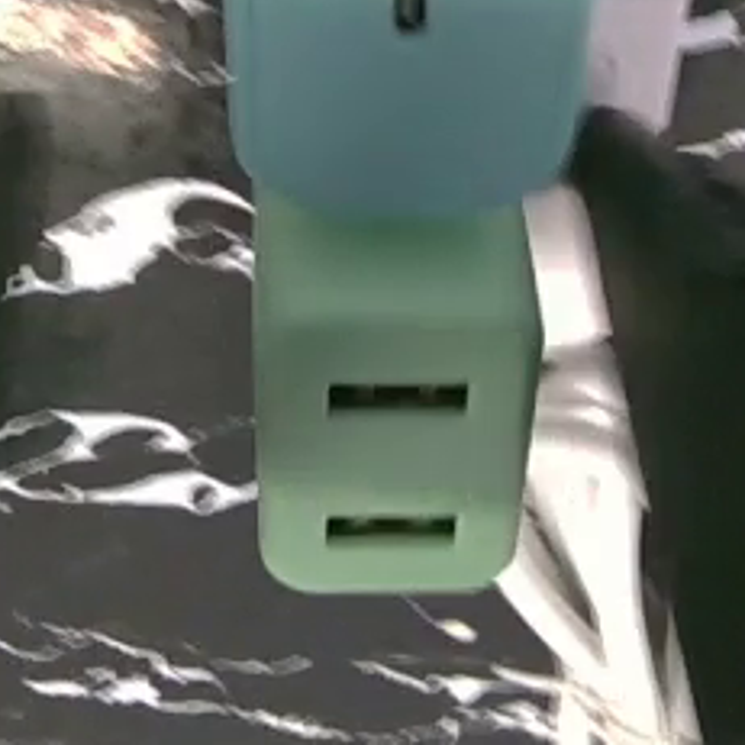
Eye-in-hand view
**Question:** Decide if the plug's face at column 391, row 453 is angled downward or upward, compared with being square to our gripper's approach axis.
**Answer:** up

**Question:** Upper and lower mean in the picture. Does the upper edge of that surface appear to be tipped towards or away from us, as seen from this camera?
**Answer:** towards

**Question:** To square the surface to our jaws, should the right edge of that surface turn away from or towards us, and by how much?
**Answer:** turn it 3° away from us

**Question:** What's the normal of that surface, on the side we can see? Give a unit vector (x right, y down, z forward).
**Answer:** (-0.03, 0.70, -0.72)

